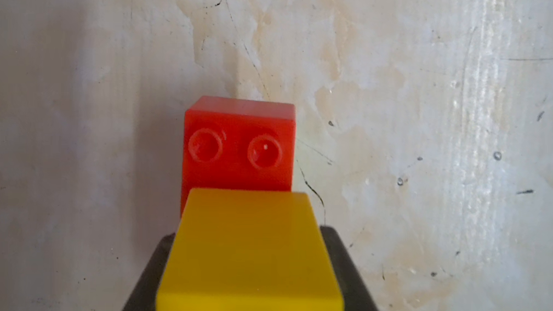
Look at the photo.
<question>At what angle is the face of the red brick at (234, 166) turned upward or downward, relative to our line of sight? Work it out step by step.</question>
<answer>Normal (right, down, forward): x=0.08, y=0.27, z=-0.96
Result: 17 degrees down</answer>
